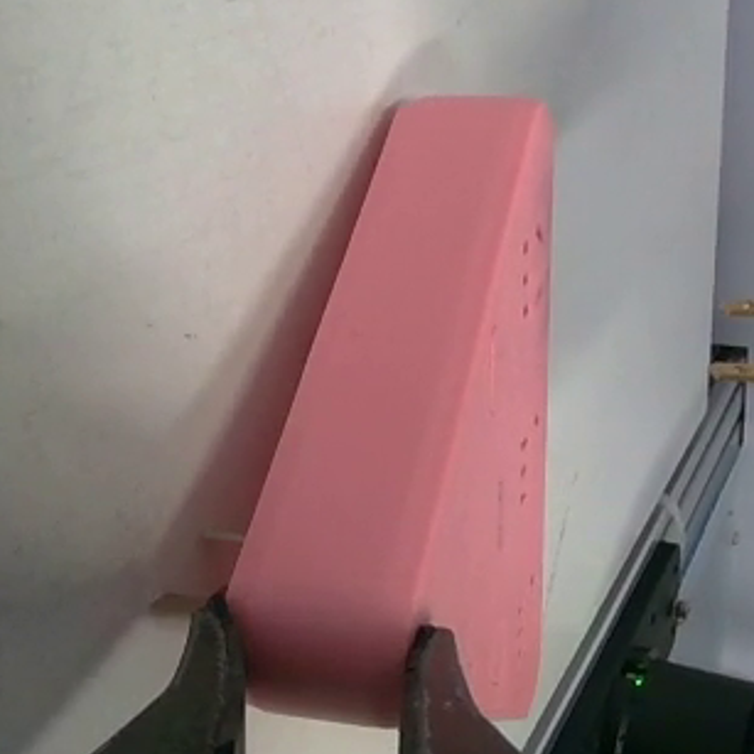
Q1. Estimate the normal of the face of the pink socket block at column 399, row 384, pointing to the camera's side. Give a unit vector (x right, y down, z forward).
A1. x=-0.17, y=-0.62, z=-0.77

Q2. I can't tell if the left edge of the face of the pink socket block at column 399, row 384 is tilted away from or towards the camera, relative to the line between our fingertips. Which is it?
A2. away

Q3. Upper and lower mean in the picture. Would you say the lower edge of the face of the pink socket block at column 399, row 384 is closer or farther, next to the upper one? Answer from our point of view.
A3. closer

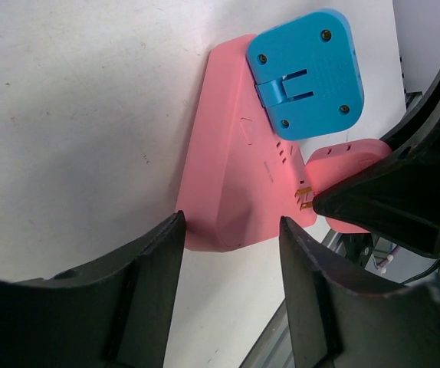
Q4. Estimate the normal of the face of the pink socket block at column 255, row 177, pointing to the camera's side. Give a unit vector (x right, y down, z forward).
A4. x=0.74, y=-0.02, z=-0.67

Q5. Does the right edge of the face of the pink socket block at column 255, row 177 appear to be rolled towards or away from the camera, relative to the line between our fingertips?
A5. away

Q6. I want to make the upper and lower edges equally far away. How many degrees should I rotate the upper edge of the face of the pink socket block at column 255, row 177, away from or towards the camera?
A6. turn it 3 degrees towards the camera

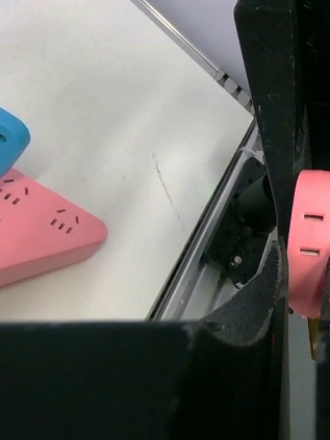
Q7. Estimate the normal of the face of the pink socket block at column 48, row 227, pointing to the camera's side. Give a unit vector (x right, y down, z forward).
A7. x=0.55, y=-0.53, z=-0.64

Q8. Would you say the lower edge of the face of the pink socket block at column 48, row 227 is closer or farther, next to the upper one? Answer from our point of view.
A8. closer

